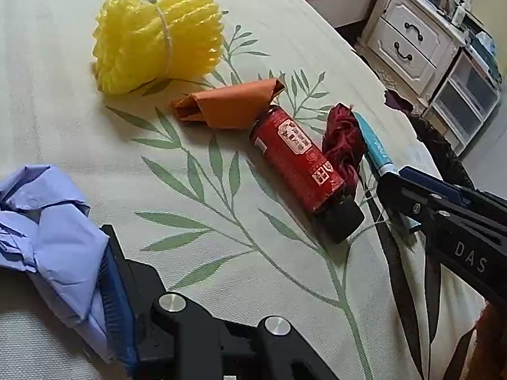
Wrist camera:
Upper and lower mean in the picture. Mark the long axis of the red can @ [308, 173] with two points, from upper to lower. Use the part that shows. [260, 116] and [351, 234]
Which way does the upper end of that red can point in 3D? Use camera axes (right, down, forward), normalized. (-0.63, -0.77, 0.09)
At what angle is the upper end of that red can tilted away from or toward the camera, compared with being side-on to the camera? Away from the camera by 1 deg.
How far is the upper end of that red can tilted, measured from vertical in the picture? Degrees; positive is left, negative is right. 38
